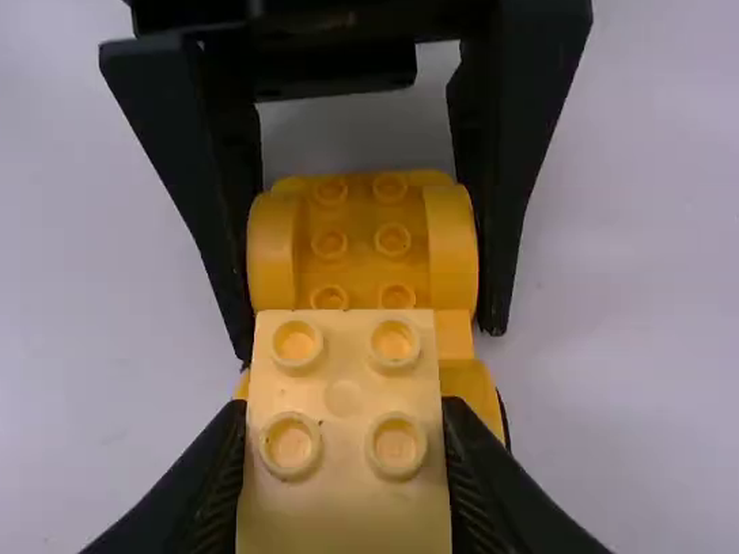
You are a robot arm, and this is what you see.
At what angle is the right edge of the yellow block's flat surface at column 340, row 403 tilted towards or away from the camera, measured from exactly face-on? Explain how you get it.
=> Normal (right, down, forward): (0.00, -0.46, -0.89)
Result: Towards by 3°
